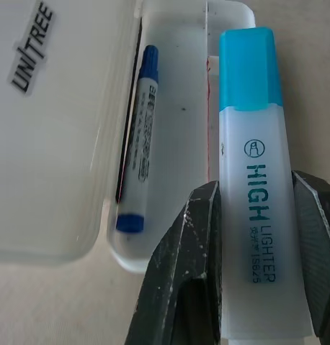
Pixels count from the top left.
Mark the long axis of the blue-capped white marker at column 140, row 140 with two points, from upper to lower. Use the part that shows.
column 152, row 45 and column 129, row 232
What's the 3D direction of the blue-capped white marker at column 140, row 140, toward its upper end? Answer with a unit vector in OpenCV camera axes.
x=0.07, y=-0.91, z=0.40
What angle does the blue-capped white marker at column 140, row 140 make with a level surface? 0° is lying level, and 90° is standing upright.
1 degree
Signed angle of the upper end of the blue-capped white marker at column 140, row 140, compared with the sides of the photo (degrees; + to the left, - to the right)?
-7
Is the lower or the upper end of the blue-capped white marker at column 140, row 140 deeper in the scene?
the upper end
